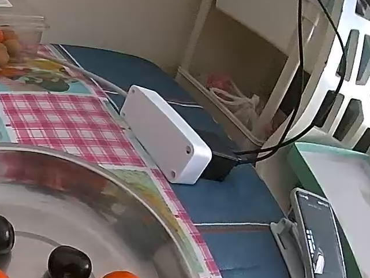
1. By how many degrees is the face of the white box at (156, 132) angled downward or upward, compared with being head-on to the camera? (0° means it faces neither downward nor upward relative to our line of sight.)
10° up
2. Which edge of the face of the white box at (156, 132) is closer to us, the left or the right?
right
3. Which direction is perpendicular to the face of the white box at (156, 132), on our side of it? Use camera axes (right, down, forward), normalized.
[-0.65, -0.13, -0.75]
